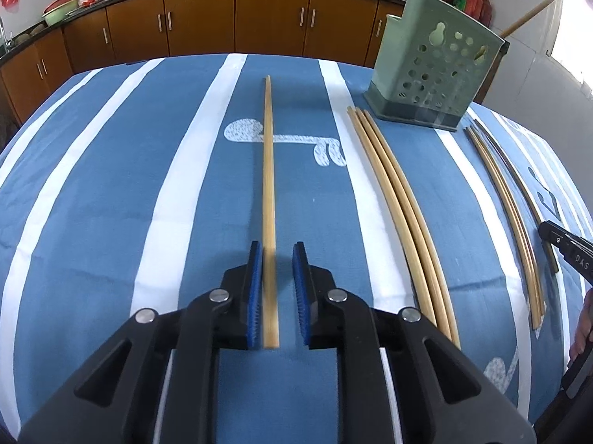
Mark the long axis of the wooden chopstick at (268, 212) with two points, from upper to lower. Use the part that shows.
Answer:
(268, 75) and (271, 348)
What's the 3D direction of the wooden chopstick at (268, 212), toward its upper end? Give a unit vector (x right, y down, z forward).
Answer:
(-0.07, -0.85, 0.52)
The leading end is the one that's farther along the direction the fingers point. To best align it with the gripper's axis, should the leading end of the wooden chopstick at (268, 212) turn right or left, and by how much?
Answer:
turn it right by 2 deg
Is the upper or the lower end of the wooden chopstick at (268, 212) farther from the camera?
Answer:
the upper end
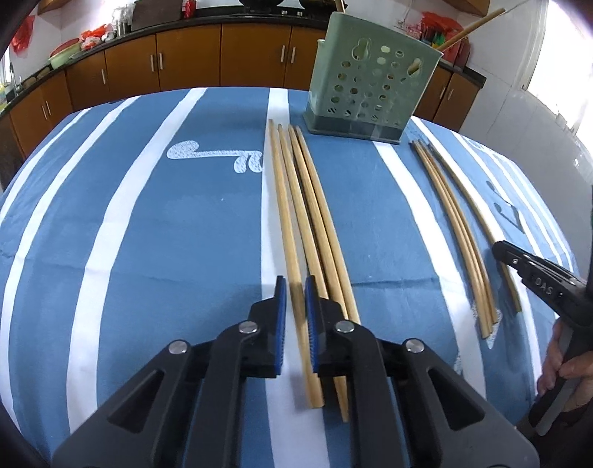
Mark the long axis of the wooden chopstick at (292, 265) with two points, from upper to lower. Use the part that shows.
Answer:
(271, 119) and (315, 408)
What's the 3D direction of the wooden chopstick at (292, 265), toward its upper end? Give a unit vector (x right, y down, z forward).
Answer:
(-0.14, -0.82, 0.56)
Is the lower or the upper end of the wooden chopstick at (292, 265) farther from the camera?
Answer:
the upper end
